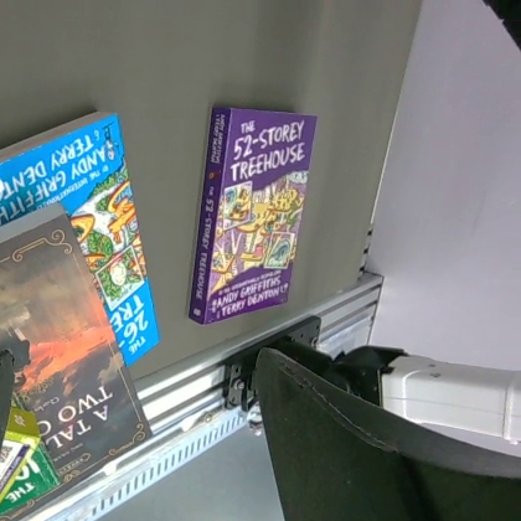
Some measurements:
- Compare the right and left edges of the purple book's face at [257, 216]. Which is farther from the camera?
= right
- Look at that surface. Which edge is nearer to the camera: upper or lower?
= upper
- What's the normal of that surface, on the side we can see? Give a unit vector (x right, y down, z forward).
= [0.79, 0.27, -0.55]
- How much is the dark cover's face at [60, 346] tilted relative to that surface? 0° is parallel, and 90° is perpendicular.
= 15 deg
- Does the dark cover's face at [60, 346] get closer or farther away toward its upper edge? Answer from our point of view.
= closer
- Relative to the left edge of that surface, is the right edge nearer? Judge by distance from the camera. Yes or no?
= no
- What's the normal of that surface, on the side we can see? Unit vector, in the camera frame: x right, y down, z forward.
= [0.62, 0.41, -0.67]
